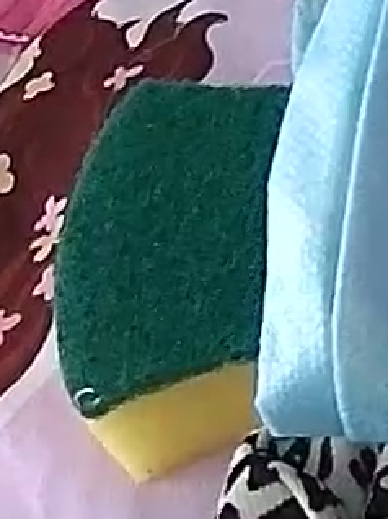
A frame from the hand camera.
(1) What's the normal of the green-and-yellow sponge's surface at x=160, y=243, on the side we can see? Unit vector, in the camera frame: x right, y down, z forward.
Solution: [-0.32, -0.56, -0.76]
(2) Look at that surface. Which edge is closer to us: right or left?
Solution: Right.
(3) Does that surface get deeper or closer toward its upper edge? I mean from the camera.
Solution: Deeper.
